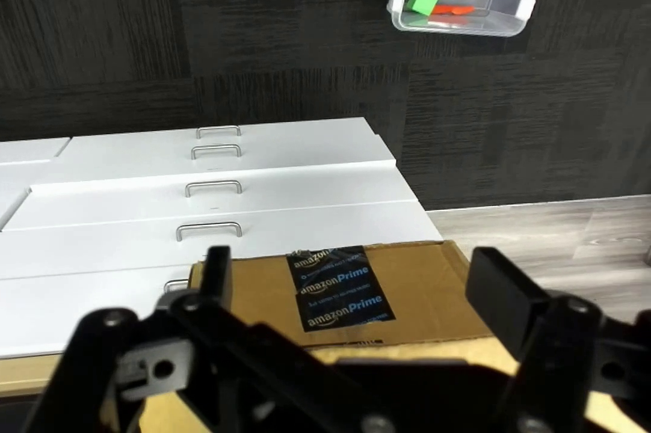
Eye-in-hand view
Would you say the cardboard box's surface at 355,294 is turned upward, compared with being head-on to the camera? yes
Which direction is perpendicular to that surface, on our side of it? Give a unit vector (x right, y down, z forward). x=0.01, y=-0.83, z=-0.56
